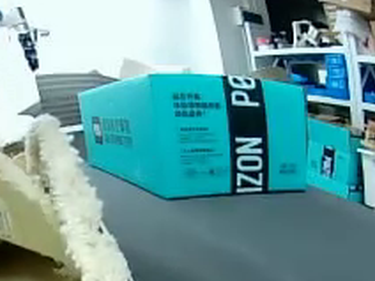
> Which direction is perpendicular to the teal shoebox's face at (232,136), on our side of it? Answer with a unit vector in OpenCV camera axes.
[0.47, 0.07, -0.88]
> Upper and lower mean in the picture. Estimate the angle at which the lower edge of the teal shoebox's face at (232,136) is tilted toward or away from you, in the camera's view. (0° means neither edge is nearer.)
Away by 5°
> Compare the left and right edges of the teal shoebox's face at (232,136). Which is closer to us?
Left
